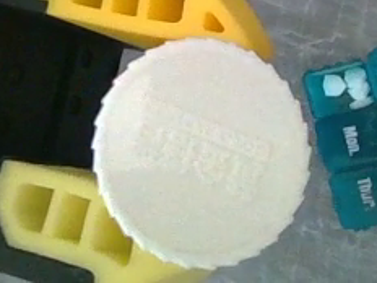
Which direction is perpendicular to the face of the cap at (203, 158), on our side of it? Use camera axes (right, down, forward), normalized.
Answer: x=0.02, y=0.07, z=-1.00
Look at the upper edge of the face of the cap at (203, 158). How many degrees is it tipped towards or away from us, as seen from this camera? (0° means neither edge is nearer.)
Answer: towards by 5 degrees
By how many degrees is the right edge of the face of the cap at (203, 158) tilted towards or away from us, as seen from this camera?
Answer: away by 2 degrees
